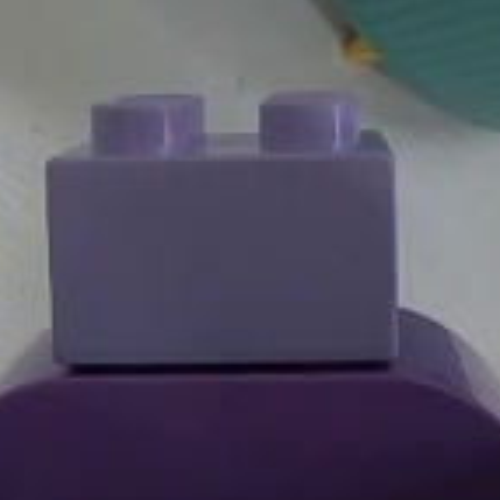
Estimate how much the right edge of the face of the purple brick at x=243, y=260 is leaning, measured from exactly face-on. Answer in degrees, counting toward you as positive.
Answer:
0
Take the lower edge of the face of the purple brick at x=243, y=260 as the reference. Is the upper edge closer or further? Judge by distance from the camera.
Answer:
Closer
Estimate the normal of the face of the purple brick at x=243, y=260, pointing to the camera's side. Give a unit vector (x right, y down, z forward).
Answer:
[0.00, 0.21, -0.98]
